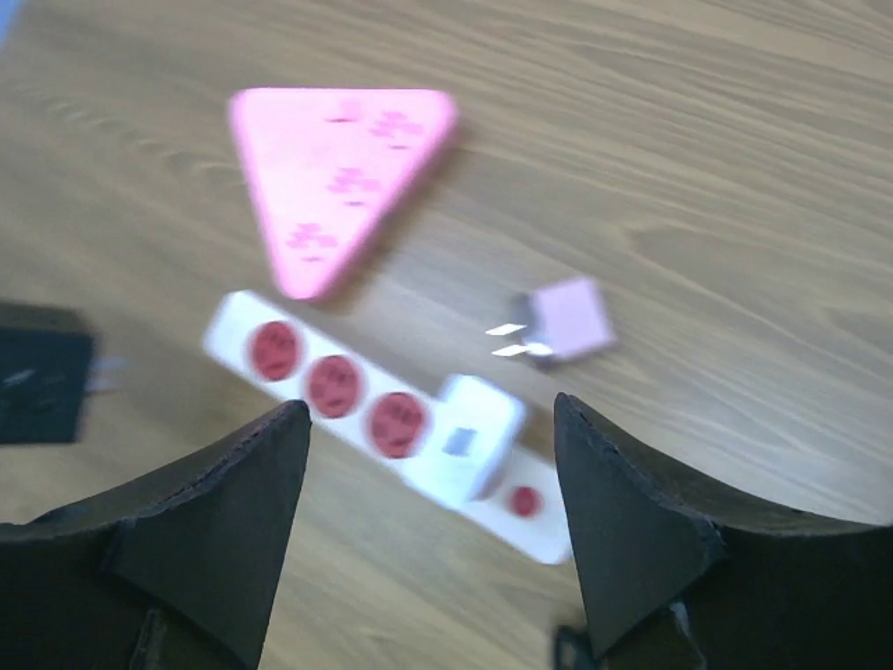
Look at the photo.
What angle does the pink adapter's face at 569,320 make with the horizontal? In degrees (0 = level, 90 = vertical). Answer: 3°.
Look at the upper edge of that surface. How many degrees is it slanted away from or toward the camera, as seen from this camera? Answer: Away by 11°.
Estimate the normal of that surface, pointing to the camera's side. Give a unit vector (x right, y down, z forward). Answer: (-0.21, -0.17, -0.96)
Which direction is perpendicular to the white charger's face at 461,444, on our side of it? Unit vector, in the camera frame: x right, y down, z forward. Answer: (-0.28, -0.12, -0.95)
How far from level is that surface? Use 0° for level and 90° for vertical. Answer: 3°.
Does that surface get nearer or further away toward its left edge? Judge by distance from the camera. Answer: Further away.
